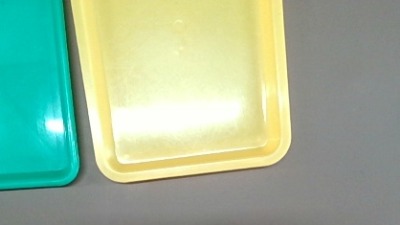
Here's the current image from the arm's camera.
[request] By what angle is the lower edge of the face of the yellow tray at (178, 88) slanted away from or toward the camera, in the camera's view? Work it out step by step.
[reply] Normal (right, down, forward): (0.06, -0.12, -0.99)
Result: Toward the camera by 10 deg
